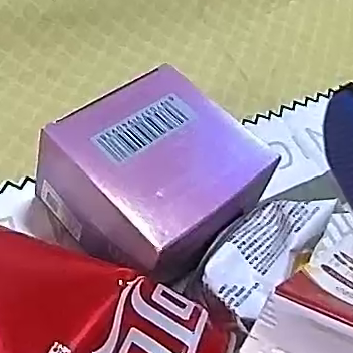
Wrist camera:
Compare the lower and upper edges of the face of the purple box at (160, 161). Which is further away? the upper edge
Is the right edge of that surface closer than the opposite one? no
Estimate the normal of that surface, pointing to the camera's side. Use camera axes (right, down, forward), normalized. x=0.20, y=-0.55, z=-0.81
